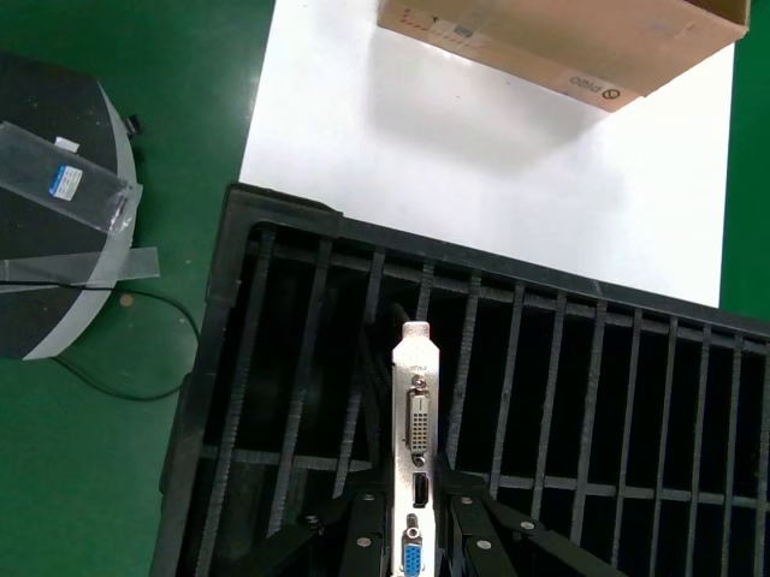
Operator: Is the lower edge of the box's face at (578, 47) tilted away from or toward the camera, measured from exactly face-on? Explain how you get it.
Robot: Normal (right, down, forward): [-0.19, 0.97, -0.13]
Result: Away from the camera
